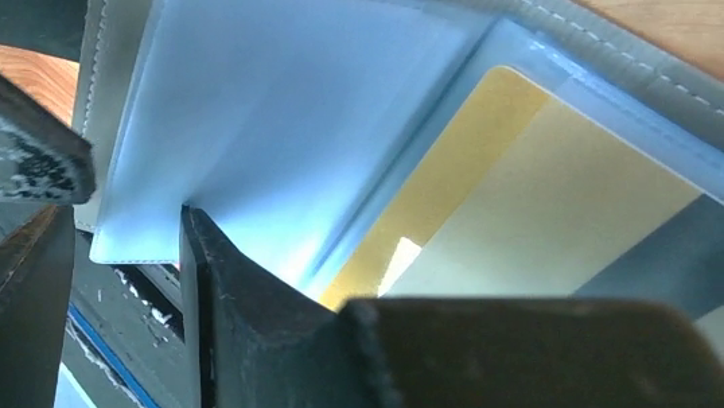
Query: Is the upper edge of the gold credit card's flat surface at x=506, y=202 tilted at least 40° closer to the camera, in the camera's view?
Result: no
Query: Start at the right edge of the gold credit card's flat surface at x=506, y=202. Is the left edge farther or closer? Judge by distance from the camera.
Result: farther
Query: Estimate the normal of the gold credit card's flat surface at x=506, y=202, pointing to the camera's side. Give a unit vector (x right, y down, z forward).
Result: x=-0.53, y=0.37, z=-0.76
